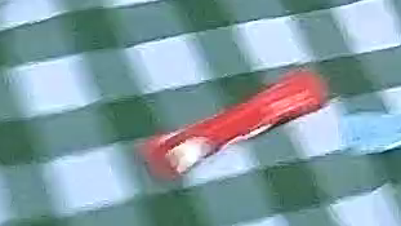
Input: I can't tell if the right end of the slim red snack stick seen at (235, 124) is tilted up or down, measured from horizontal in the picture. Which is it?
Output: Up
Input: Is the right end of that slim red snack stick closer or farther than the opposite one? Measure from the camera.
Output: Farther
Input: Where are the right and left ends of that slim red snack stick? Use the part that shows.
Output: (322, 82) and (148, 166)
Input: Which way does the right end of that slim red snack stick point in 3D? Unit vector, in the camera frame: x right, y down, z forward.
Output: (0.80, -0.38, 0.46)
